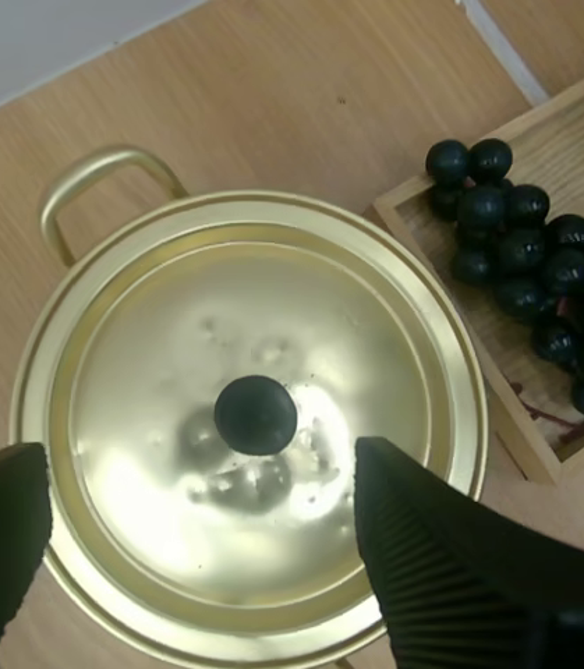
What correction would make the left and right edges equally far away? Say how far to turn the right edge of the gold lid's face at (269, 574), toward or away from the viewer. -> turn it 5 degrees toward the viewer
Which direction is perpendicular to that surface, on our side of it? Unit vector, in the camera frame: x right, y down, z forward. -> x=0.13, y=-0.14, z=-0.98
